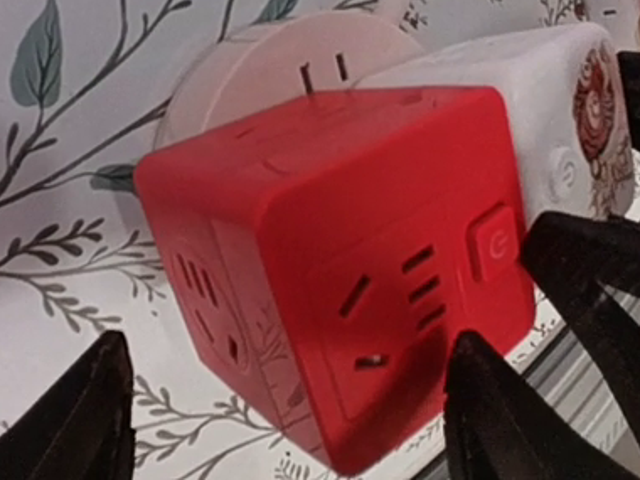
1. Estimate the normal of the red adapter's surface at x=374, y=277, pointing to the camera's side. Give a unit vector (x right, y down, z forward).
[0.55, 0.20, -0.81]
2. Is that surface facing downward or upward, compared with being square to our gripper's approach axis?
Up
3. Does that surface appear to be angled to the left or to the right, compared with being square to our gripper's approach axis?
Right
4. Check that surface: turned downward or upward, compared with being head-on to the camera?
Down
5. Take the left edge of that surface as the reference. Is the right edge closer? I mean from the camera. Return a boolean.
False
